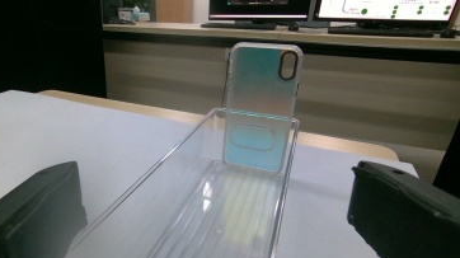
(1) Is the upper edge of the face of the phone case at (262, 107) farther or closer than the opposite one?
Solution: closer
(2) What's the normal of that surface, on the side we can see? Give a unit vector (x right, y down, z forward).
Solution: x=-0.22, y=0.36, z=-0.91
